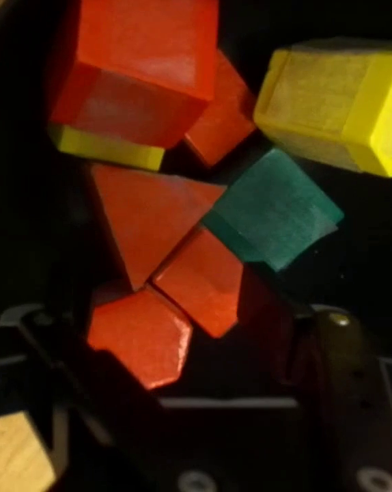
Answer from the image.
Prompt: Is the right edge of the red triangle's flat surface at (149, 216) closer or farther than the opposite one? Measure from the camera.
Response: farther

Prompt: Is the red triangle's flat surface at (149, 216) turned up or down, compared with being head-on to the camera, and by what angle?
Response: down by 7 degrees

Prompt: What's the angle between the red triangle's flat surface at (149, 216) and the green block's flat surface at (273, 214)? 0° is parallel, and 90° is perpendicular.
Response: 15 degrees

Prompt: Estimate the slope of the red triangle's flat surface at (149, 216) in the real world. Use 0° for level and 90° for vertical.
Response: 14 degrees

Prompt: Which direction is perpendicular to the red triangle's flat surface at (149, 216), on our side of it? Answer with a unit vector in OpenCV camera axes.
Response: [0.36, 0.18, -0.92]

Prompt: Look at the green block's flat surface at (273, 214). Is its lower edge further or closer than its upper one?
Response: further

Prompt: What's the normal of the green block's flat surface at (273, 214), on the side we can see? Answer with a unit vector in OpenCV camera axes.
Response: [0.19, 0.37, -0.91]

